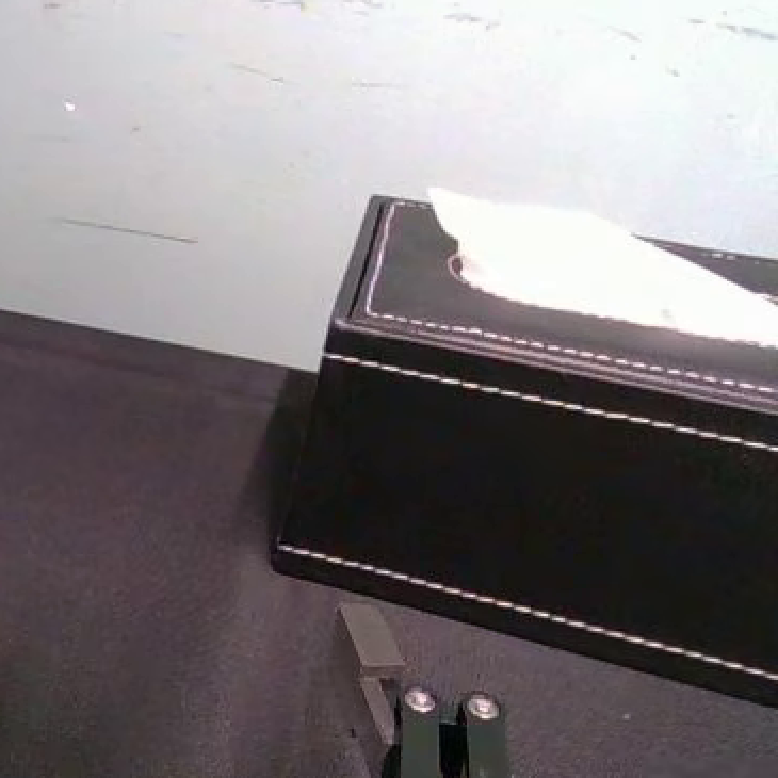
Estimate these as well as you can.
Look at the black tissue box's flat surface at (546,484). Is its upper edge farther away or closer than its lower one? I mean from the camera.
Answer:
closer
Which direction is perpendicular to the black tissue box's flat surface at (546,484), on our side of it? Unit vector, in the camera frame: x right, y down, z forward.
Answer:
(-0.08, 0.48, -0.87)
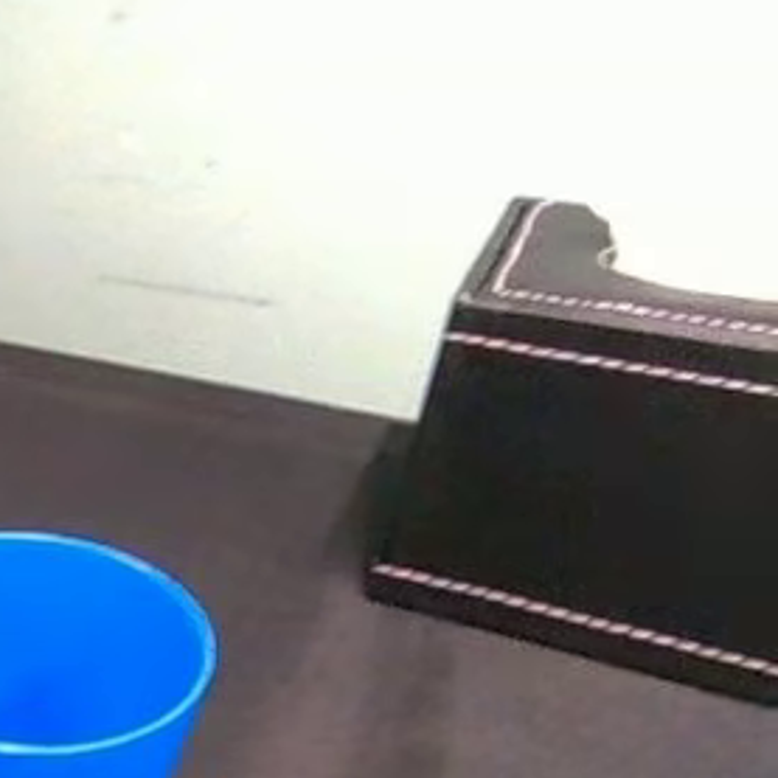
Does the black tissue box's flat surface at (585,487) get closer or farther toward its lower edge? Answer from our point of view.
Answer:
farther
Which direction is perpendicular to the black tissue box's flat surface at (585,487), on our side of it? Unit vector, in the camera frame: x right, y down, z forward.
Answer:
(-0.18, 0.34, -0.92)
